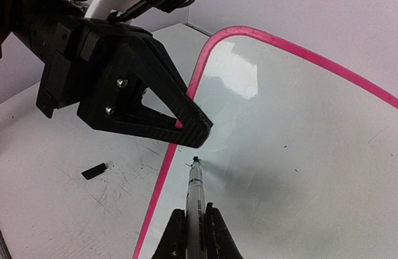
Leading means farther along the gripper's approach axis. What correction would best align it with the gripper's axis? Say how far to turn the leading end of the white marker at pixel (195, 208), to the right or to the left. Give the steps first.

Ends: upper (196, 157); lower (195, 258)
Axis, lower to upper (right, down, forward): x=-0.01, y=-0.36, z=0.93
Fingers: x=-0.02, y=-0.52, z=0.85
Result: Turn it left by 1 degree.

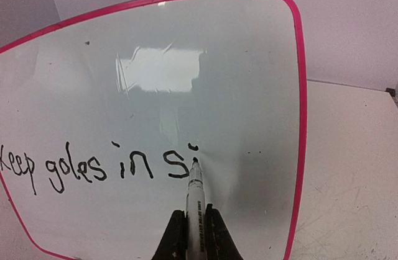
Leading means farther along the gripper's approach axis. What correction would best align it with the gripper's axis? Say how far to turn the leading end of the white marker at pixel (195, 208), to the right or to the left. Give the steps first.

Ends: upper (196, 157); lower (195, 259)
Axis, lower to upper (right, down, forward): x=-0.01, y=-0.26, z=0.97
Fingers: x=-0.02, y=-0.52, z=0.85
Result: Turn it left by 1 degree.

